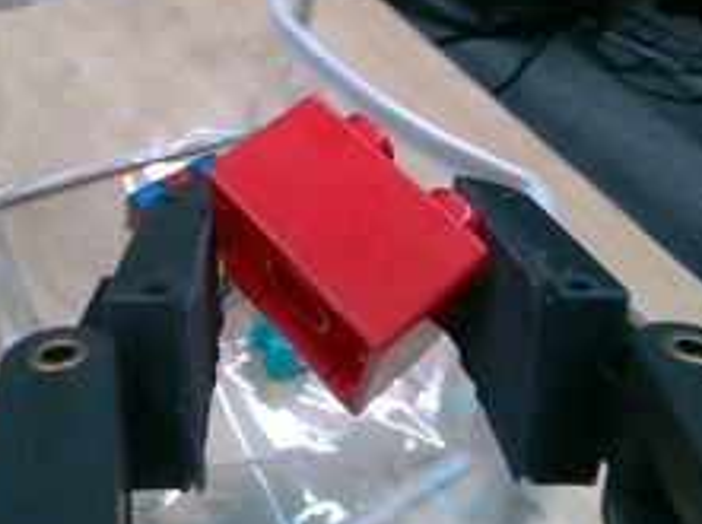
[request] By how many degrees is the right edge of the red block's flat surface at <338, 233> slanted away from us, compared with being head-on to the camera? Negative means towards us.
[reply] 7
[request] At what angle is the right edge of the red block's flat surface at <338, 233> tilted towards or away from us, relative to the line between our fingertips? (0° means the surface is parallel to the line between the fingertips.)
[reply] Away by 2°
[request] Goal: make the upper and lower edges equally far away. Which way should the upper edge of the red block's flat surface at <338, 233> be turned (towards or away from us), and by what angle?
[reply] Turn it towards us by 27°
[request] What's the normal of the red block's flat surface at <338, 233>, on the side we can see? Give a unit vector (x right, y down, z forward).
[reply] (0.13, -0.42, -0.90)
